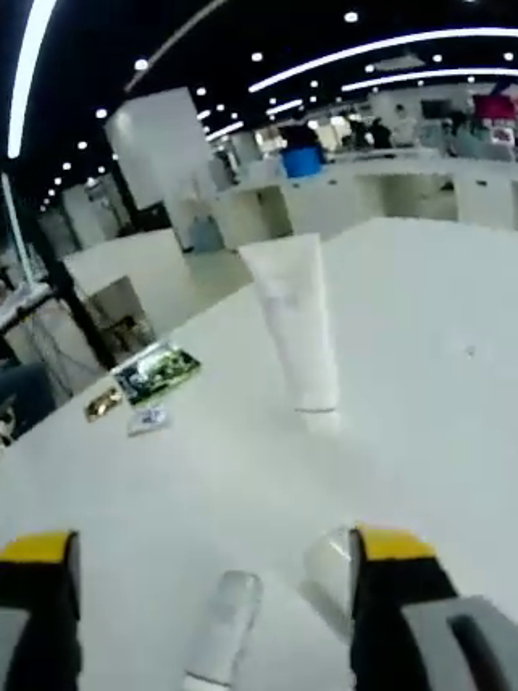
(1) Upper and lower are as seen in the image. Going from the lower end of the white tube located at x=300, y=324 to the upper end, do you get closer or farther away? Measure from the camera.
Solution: closer
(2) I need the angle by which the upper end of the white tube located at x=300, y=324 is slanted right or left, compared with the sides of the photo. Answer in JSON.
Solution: {"direction": "left", "degrees": 12}
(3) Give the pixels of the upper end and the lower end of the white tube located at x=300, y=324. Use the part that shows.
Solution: x=278, y=237 and x=317, y=413
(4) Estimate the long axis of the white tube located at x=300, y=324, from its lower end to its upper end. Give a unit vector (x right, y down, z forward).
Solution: (-0.25, -0.86, -0.45)
